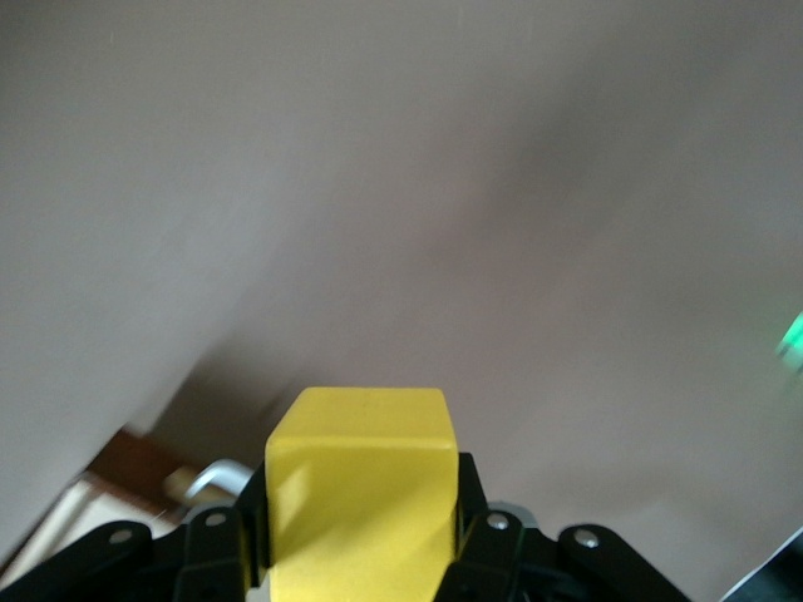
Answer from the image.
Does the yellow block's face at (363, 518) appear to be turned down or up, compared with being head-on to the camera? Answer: Down.
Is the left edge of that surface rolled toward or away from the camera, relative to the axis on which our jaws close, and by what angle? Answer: 0 degrees.
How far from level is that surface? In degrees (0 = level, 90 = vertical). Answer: 12 degrees.
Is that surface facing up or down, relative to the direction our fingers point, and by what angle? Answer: Up by 1 degree.
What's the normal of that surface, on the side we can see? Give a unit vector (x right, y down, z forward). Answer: [0.00, 0.10, -1.00]
